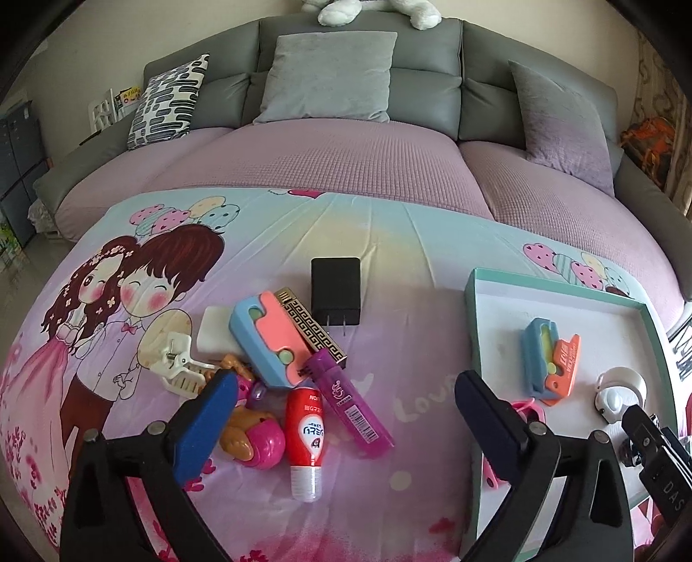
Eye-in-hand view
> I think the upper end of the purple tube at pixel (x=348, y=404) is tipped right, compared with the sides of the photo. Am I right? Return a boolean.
False
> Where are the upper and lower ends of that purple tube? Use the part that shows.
(x=313, y=354) and (x=384, y=453)
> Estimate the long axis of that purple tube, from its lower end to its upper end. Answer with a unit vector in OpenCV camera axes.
[-0.56, -0.75, 0.35]
